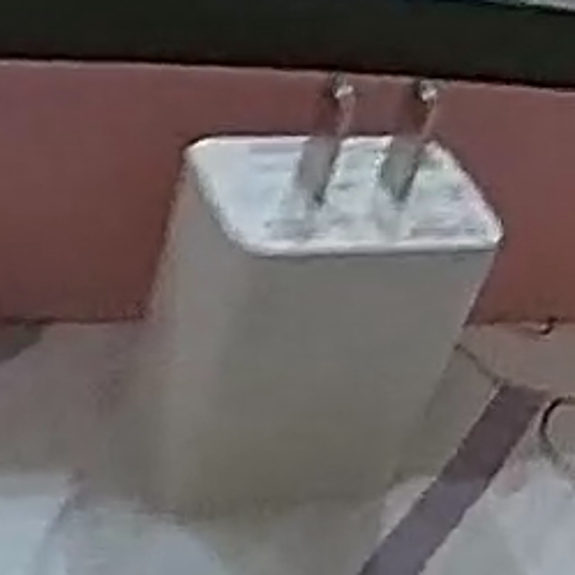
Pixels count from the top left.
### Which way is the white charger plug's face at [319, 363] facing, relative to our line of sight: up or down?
down

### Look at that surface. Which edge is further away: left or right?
the right edge

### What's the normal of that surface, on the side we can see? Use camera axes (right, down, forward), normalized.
(0.30, 0.63, -0.72)

